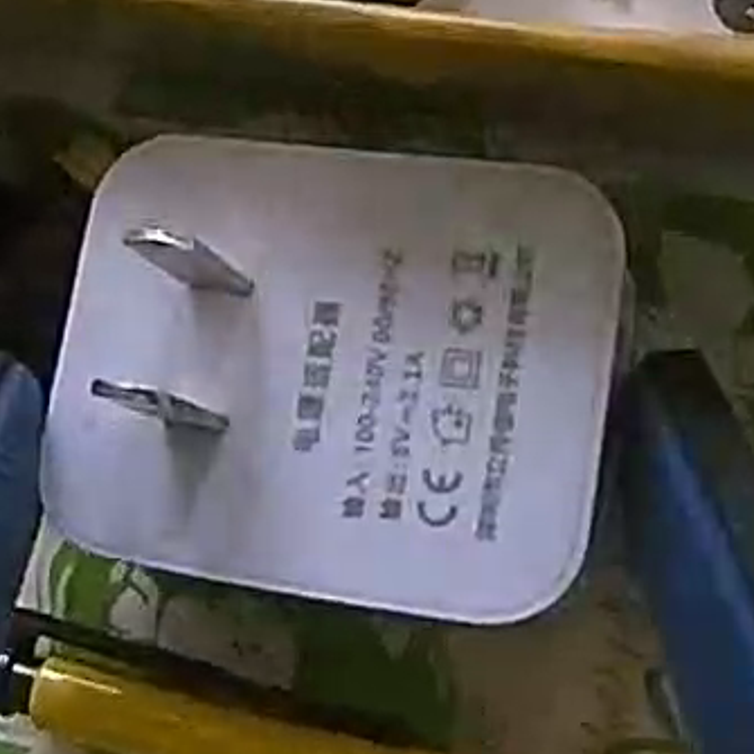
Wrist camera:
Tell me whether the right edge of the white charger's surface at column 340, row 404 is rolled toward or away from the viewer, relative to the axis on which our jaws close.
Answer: Toward
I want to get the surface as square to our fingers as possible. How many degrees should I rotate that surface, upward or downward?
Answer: Turn it down by 34 degrees
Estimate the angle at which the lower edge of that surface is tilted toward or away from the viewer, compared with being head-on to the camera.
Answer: Toward by 4 degrees
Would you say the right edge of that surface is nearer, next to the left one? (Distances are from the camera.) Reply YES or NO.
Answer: YES
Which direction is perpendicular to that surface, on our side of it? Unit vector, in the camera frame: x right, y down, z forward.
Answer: (-0.21, -0.08, -0.97)
